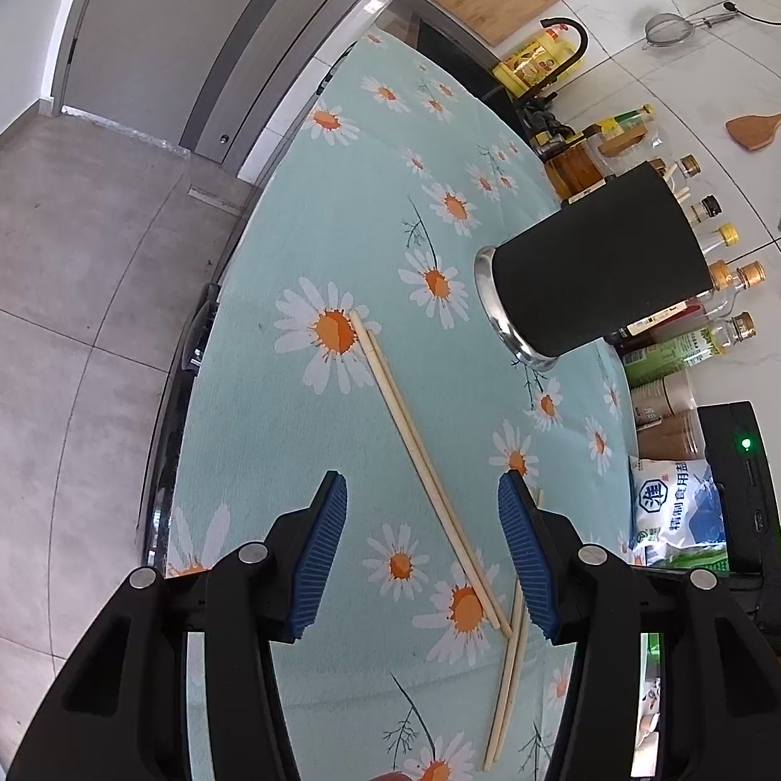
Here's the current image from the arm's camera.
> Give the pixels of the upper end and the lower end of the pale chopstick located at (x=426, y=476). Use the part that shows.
(x=352, y=309) and (x=504, y=638)
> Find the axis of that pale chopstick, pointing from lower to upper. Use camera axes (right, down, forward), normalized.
(-0.40, -0.91, 0.05)
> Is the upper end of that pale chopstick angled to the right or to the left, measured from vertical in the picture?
left
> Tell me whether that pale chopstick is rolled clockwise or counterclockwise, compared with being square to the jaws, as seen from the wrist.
CCW
